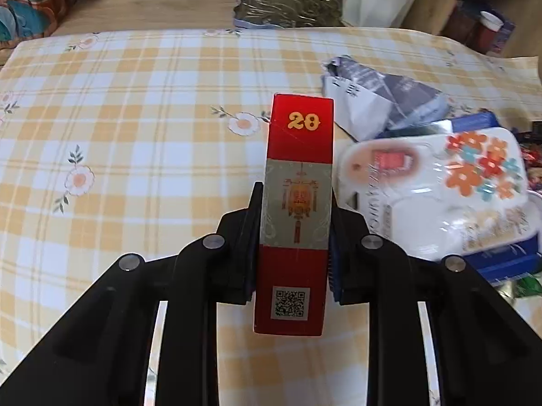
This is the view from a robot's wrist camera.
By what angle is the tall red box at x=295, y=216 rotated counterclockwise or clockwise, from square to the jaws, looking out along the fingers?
5 degrees clockwise.
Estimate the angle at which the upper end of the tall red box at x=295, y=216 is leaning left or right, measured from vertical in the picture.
4 degrees right.
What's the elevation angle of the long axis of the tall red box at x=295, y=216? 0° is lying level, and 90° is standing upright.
25 degrees.
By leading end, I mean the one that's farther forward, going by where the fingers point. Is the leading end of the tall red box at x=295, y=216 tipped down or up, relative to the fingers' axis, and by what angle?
56 degrees up.
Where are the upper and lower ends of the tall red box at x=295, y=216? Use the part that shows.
x=303, y=94 and x=287, y=336
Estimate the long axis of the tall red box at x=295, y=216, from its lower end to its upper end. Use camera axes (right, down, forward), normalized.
(0.08, -1.00, 0.01)
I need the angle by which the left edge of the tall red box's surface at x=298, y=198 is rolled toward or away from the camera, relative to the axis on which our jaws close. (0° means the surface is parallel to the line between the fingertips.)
0 degrees.
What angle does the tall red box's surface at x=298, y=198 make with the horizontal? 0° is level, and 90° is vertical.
26 degrees.
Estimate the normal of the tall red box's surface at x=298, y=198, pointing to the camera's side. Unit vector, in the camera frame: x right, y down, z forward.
(-0.05, -0.03, -1.00)
